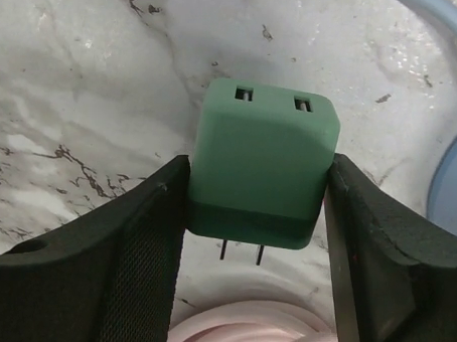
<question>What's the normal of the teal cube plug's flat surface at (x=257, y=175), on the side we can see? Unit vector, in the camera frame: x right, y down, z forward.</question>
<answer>(-0.09, 0.48, -0.87)</answer>
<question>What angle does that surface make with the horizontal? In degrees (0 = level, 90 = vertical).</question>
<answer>8 degrees.</answer>
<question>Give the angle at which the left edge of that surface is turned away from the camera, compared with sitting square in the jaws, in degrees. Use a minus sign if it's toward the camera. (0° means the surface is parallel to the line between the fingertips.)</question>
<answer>0</answer>
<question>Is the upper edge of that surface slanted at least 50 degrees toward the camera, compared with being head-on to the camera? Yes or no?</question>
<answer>No.</answer>
